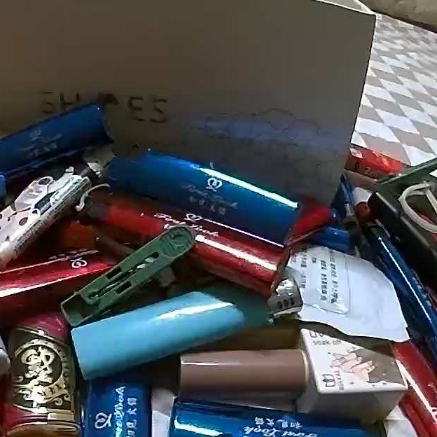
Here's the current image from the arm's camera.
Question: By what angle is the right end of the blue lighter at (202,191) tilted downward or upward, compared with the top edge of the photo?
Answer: 19 degrees down.

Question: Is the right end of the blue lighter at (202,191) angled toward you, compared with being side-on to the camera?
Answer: Yes.

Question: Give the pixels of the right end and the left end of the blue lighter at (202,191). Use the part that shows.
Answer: (294,226) and (107,162)

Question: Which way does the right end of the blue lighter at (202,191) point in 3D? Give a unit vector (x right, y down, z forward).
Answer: x=0.91, y=0.32, z=-0.27

